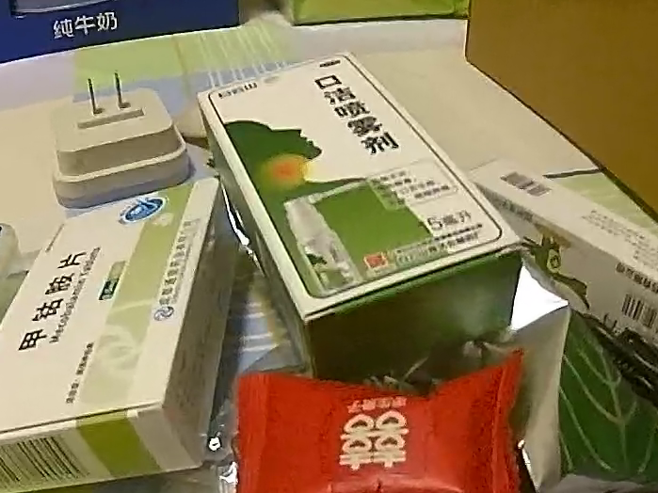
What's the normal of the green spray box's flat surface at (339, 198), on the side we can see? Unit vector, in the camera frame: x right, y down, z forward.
(-0.10, -0.73, -0.68)
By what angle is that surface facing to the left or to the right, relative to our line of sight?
8° to the left
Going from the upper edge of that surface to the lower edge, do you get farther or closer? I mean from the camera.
closer
